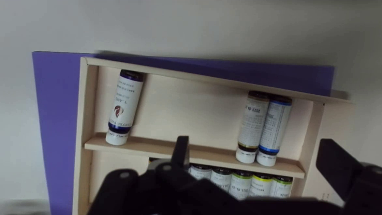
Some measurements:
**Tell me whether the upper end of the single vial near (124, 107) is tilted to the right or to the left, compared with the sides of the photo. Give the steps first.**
Ends: upper (133, 70); lower (114, 145)
Result: right

